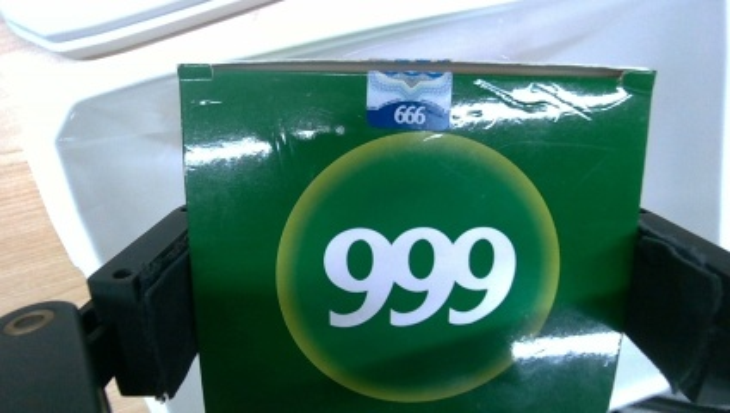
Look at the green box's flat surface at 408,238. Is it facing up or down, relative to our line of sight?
down
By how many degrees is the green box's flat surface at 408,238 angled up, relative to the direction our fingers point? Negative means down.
8
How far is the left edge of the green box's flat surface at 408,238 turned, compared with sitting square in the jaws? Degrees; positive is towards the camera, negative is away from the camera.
3
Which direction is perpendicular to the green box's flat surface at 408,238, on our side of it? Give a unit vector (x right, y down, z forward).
(0.06, 0.16, -0.99)
